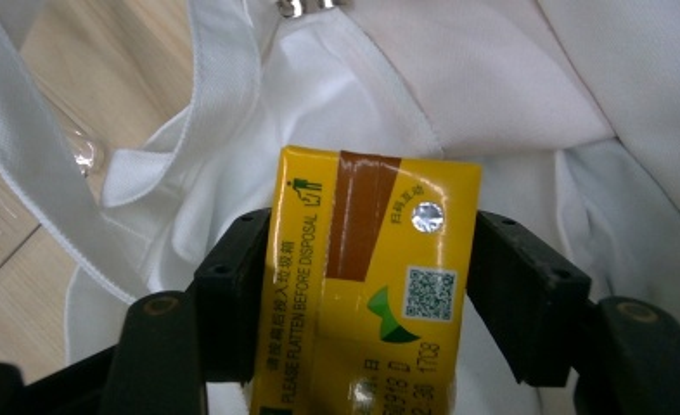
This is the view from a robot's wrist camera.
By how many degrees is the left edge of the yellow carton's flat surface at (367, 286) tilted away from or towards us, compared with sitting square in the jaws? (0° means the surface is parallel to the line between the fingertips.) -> away from us by 4 deg
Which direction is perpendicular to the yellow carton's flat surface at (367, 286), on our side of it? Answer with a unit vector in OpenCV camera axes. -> (-0.06, 0.04, -1.00)
